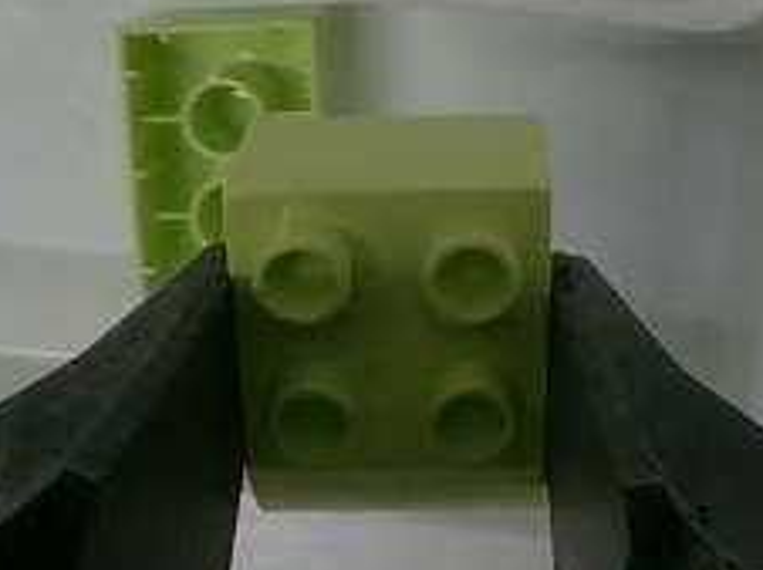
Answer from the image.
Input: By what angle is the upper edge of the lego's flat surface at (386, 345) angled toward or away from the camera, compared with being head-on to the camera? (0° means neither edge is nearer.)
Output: toward by 27°
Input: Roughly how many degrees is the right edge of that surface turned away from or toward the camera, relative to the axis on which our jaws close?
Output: away by 1°
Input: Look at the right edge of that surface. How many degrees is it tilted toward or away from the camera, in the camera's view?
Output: toward by 2°
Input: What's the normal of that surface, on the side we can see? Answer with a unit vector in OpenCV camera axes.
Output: (-0.03, 0.41, -0.91)
